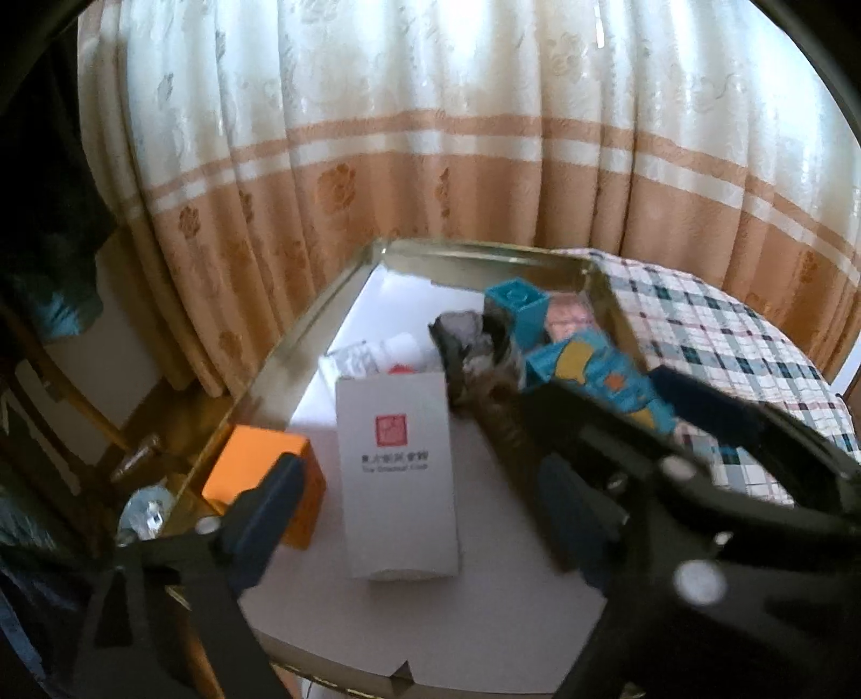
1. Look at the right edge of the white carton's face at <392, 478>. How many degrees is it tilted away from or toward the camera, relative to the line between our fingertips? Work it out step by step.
Normal (right, down, forward): (0.00, -0.28, -0.96)
Line between the fingertips: (1.00, 0.01, 0.04)
Result: 3° toward.
